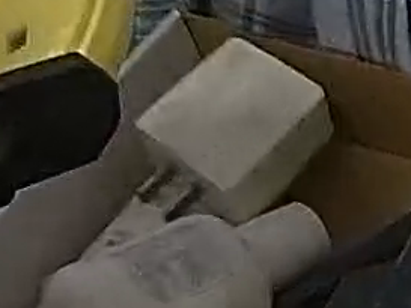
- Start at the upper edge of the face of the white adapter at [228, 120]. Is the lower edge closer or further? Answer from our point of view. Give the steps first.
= Normal (right, down, forward): [-0.28, -0.57, -0.77]
Result: closer
